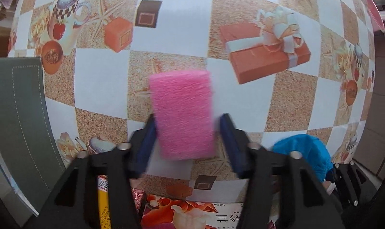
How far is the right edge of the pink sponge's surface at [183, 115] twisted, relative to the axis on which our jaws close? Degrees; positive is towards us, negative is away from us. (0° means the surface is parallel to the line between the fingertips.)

0

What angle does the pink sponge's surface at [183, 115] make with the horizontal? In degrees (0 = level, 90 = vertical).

3 degrees

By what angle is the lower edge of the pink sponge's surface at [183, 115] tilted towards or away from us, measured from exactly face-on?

away from us by 18 degrees

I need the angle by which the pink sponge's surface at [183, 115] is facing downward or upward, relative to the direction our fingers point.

upward by 11 degrees

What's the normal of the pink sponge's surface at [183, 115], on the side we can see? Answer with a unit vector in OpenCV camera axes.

x=0.05, y=0.30, z=-0.95

